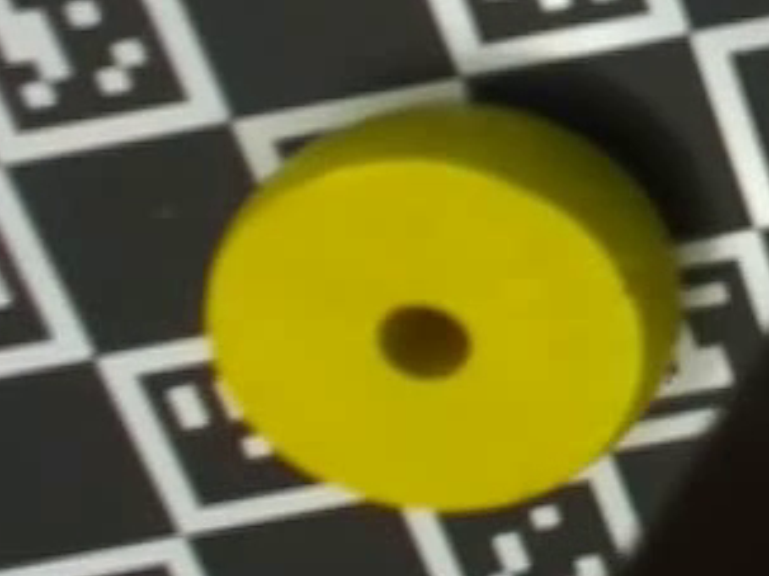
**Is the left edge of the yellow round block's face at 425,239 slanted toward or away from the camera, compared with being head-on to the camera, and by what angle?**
26 degrees away.

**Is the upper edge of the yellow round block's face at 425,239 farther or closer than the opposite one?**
Closer.

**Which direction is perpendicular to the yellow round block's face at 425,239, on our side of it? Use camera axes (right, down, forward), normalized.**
[-0.39, 0.51, -0.77]

